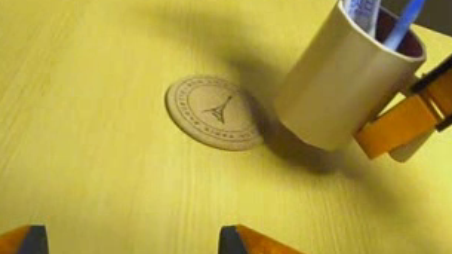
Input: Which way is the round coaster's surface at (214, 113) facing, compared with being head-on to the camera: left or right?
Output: Right.
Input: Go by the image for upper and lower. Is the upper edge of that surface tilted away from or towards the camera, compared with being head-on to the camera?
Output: Away.
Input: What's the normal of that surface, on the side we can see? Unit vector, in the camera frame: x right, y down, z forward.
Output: (0.40, -0.65, -0.64)
